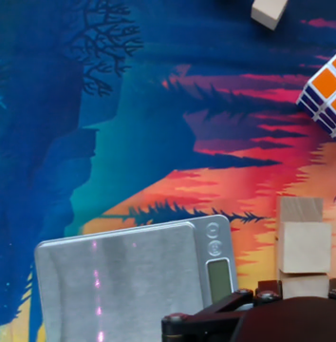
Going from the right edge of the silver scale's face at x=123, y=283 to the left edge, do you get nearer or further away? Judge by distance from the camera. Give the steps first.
Normal (right, down, forward): [-0.14, -0.06, -0.99]
Result: further away

